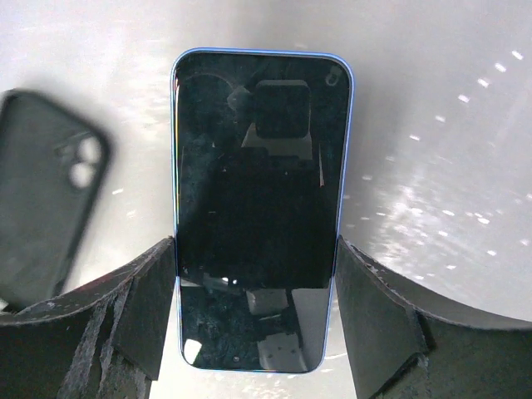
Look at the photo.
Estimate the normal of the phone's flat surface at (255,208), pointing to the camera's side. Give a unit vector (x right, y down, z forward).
x=0.00, y=0.24, z=-0.97
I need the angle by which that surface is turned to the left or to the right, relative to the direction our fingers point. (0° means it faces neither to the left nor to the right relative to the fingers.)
left by 1 deg
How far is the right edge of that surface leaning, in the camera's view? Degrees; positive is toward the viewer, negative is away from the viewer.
2
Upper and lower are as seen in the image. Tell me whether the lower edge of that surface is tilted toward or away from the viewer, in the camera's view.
away
